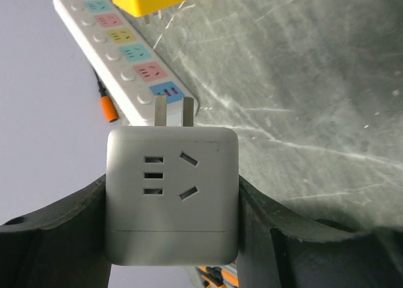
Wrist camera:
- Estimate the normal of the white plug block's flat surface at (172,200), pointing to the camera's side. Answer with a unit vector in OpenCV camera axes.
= (0.05, -0.06, -1.00)
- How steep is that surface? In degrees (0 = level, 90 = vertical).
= 66°.
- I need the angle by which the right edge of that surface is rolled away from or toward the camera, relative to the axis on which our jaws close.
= 0°.
